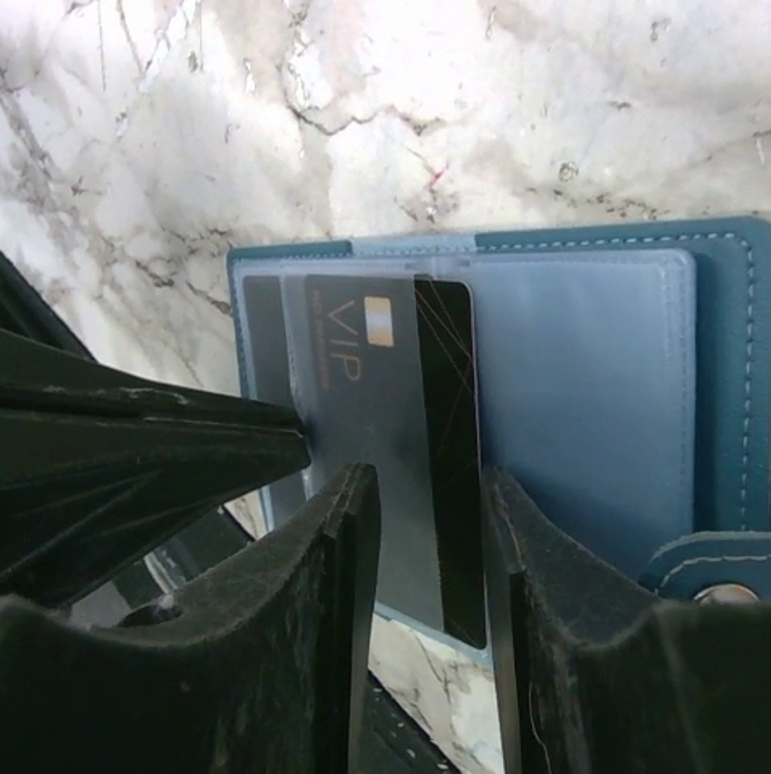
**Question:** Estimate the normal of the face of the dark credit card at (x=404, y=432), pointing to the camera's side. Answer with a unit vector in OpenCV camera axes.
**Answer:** [-0.74, 0.25, -0.62]

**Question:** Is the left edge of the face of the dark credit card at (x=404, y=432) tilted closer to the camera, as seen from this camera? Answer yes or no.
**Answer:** no

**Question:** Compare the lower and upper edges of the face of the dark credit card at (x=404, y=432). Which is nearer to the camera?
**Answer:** the upper edge

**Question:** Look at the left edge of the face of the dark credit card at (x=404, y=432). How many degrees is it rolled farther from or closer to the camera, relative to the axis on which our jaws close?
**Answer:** 42 degrees farther from the camera

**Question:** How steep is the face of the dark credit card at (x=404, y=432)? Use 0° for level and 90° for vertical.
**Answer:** 1 degree

